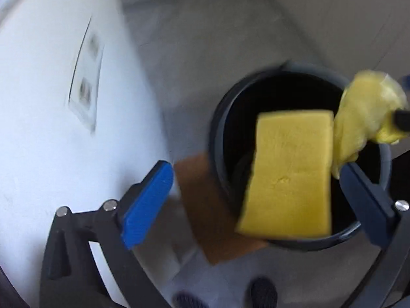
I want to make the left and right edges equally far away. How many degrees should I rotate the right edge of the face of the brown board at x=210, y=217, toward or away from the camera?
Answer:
Turn it 2° away from the camera
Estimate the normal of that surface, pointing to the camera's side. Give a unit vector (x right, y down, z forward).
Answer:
[-0.05, -0.30, -0.95]
